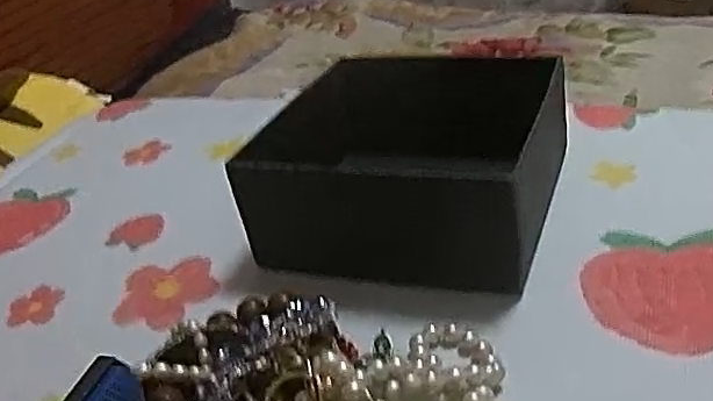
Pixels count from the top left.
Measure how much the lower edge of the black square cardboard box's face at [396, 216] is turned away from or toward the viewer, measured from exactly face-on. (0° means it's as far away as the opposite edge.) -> away by 36 degrees
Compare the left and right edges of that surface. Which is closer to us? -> right
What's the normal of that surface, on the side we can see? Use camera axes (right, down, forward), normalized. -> (-0.37, 0.54, -0.76)
